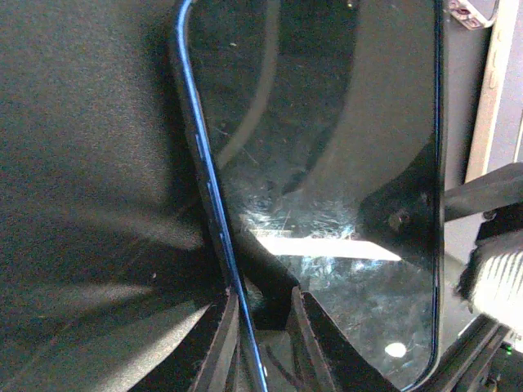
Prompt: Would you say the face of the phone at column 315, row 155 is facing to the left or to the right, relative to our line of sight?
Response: to the right

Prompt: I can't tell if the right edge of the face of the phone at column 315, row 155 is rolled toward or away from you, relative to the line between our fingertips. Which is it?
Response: away from me

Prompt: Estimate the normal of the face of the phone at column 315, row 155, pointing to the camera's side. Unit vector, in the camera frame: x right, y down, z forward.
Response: (0.43, 0.15, -0.89)

